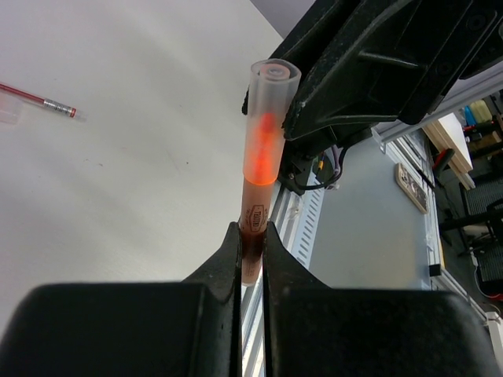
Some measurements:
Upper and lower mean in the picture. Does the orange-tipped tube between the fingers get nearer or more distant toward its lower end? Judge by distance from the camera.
more distant

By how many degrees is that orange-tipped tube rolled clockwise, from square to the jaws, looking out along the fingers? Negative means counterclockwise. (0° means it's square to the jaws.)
5

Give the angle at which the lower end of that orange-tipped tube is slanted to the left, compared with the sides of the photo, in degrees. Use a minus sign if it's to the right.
7

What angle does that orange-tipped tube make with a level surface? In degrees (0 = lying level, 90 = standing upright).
49 degrees

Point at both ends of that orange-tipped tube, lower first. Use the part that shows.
[246, 285] and [274, 59]

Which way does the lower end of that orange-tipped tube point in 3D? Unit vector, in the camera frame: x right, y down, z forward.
[-0.08, 0.76, 0.65]

